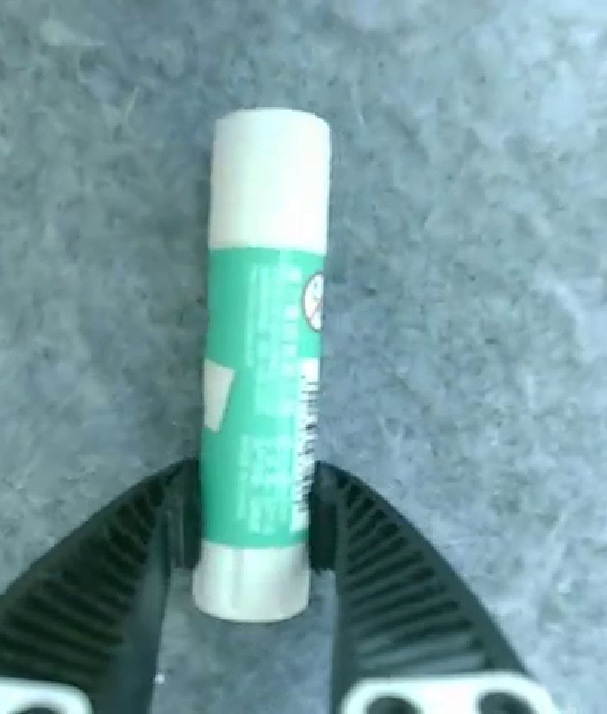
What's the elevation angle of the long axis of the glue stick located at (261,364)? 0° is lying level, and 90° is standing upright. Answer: 4 deg
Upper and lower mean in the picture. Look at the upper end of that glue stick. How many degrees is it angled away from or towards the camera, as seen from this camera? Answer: towards the camera by 5 deg
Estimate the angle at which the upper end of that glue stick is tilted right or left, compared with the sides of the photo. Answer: right by 4 deg
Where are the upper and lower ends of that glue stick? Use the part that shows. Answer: (279,108) and (243,621)
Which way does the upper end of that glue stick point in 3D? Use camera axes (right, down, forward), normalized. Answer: x=0.07, y=-1.00, z=-0.06
